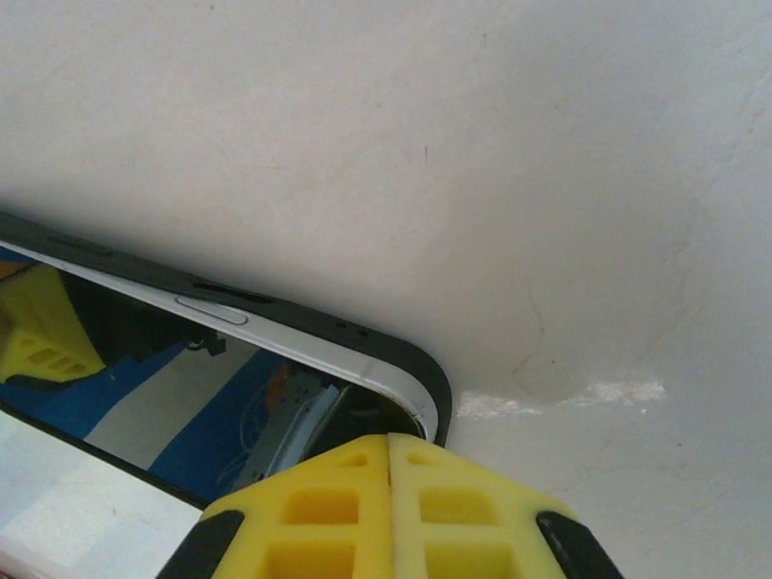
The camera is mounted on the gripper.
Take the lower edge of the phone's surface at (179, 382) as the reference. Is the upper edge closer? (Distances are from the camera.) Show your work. Normal (right, down, forward): x=-0.32, y=0.38, z=-0.87
Result: Yes
